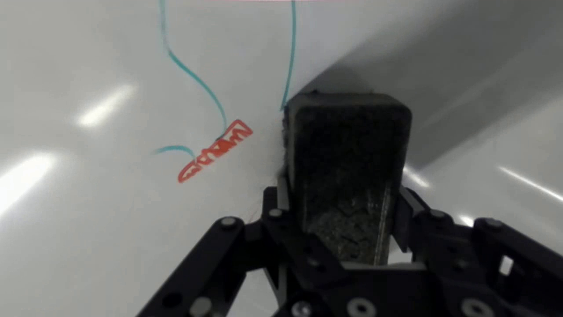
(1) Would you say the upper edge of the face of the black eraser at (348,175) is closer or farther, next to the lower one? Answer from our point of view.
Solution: Closer
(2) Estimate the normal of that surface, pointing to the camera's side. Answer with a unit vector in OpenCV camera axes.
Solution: (0.07, 0.31, -0.95)
